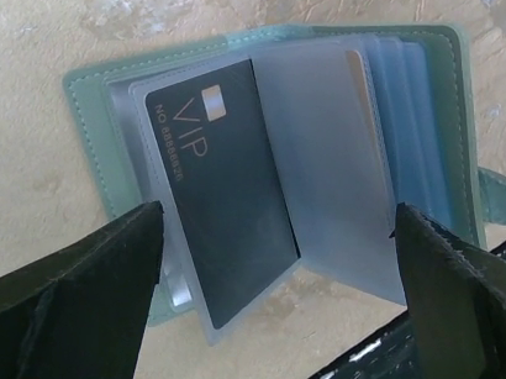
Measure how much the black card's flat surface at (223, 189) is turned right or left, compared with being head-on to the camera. 37 deg right.
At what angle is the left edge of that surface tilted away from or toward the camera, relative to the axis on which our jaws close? 45 deg toward.
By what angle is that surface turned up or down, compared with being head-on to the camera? 10 deg down.
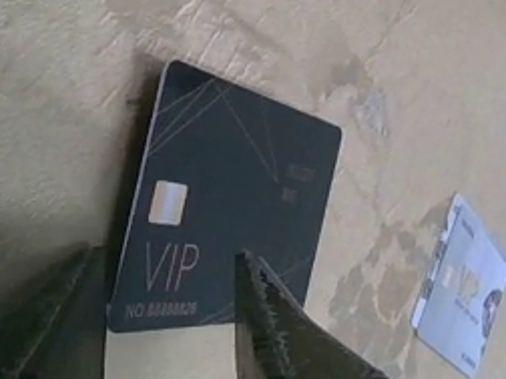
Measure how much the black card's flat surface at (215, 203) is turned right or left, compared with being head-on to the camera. 53 deg right.
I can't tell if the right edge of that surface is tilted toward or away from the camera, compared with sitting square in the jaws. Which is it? Away.
